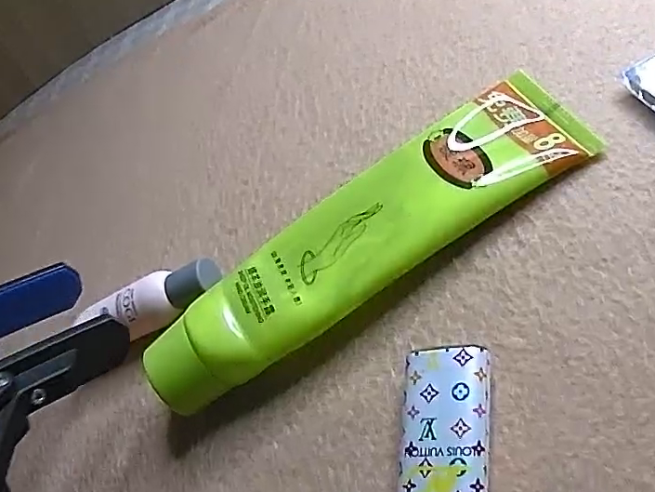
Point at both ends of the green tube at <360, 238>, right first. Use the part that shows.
<575, 99> and <157, 395>
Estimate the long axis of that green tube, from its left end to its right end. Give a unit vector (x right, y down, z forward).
[0.81, -0.58, -0.01]
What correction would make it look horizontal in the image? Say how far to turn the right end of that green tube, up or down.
turn it down by 35°
